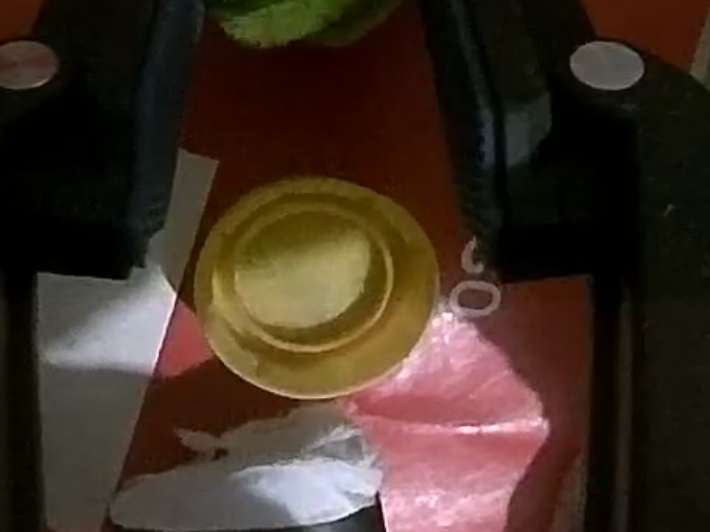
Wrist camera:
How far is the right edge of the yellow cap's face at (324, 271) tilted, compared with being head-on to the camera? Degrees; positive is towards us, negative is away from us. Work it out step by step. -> Normal (right, down, forward): (0.07, 0.33, -0.94)
Result: -2
